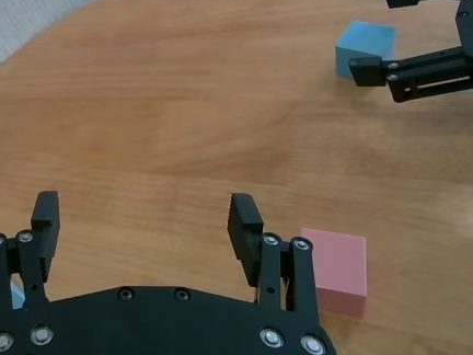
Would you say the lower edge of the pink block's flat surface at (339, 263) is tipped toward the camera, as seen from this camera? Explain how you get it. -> Normal (right, down, forward): x=-0.15, y=-0.54, z=-0.83
Result: Yes.
